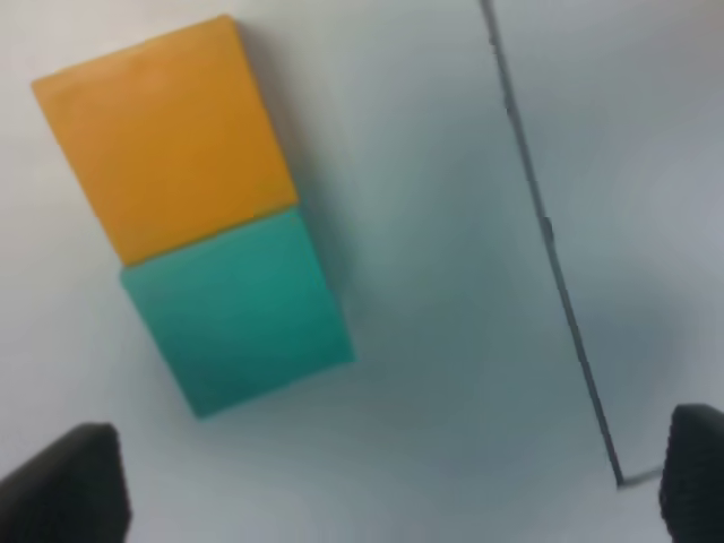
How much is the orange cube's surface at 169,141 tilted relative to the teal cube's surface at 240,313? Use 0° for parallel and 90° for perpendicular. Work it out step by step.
Normal (right, down, forward): (0.15, 0.28, -0.95)
Other normal: (0.18, 0.40, -0.90)
Result: 7 degrees
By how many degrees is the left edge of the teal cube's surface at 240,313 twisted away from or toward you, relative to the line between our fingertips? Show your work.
Normal (right, down, forward): (0.18, 0.40, -0.90)
Line between the fingertips: (1.00, 0.01, 0.03)
Result: 9 degrees toward
